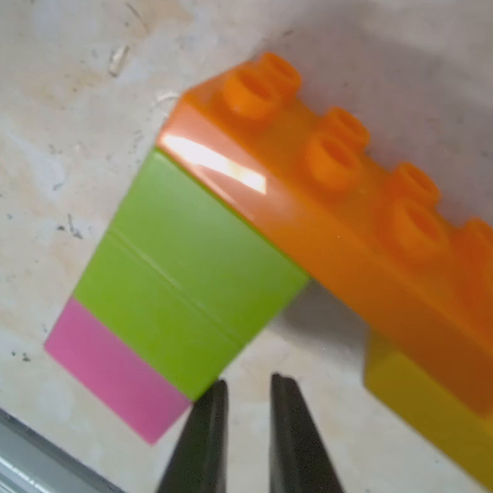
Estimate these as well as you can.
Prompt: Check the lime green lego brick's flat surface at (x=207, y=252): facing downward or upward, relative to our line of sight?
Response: down

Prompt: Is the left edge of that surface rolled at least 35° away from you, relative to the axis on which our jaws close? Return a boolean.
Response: false

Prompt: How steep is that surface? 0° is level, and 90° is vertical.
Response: 2°

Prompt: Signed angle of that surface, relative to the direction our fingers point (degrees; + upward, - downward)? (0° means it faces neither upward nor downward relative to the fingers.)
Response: 5

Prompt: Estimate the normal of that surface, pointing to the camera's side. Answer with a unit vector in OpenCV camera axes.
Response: (-0.31, 0.53, -0.79)

